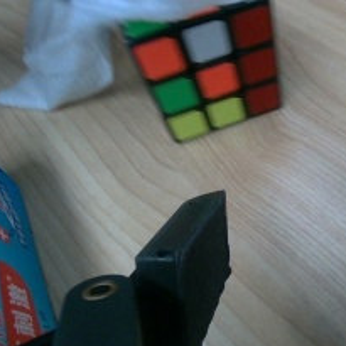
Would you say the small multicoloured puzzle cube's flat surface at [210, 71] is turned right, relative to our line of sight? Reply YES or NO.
YES
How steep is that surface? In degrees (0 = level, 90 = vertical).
79°
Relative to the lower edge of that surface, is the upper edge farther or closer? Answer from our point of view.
Closer
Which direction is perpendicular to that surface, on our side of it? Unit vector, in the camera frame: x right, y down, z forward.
[0.14, 0.61, -0.78]
